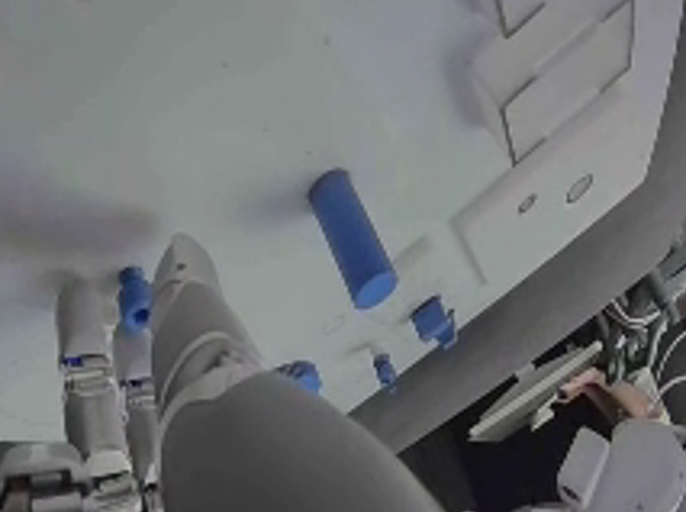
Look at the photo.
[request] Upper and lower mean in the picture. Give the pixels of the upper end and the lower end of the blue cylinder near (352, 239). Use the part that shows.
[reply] (323, 177) and (380, 301)
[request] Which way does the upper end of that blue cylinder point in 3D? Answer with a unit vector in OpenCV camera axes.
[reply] (-0.40, -0.75, 0.53)
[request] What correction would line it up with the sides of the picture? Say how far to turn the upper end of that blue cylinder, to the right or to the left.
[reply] Turn it to the right by 25 degrees
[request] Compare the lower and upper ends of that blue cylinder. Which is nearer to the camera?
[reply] The lower end
